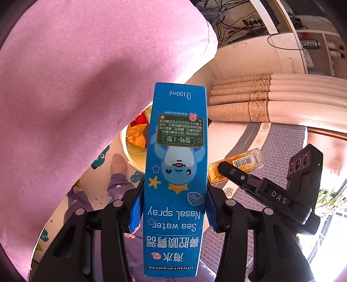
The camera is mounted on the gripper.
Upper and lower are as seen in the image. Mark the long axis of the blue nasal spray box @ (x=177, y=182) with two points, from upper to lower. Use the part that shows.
(x=182, y=82) and (x=171, y=278)
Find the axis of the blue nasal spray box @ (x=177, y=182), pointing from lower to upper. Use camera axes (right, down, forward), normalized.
[0.06, -0.96, 0.26]
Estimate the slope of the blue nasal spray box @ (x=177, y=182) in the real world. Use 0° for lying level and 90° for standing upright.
23 deg
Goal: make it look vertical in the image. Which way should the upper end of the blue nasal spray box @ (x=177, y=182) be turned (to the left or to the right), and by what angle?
turn it 3 deg left
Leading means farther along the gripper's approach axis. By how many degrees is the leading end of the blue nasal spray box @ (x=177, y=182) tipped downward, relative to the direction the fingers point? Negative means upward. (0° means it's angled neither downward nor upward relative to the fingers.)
-61
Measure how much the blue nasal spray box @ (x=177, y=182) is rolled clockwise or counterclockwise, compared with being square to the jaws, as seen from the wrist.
3 deg CW
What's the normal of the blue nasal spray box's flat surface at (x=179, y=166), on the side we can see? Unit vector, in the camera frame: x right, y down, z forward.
[0.10, -0.24, -0.97]
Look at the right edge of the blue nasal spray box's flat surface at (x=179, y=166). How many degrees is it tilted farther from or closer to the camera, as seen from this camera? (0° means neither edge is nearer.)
8 deg farther
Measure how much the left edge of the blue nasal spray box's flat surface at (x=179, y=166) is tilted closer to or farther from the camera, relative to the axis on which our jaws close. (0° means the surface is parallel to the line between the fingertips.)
5 deg closer
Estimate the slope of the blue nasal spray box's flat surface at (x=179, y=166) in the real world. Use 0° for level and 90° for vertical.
40 deg
